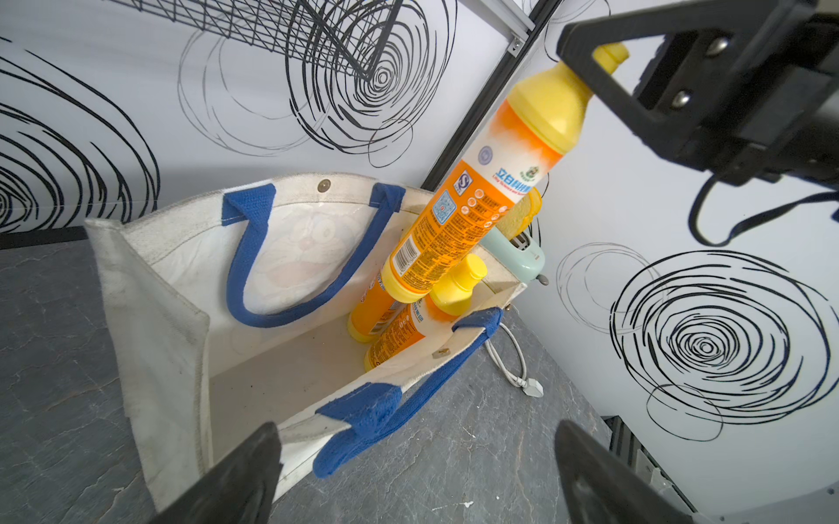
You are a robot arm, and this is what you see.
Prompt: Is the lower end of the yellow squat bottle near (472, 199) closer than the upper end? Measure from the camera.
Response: Nope.

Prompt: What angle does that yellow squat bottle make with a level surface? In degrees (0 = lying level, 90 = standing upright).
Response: 88°.

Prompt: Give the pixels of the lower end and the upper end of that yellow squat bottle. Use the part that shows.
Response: (389, 295) and (578, 77)

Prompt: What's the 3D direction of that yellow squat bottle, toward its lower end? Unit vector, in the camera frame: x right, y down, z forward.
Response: (-0.53, 0.57, 0.62)

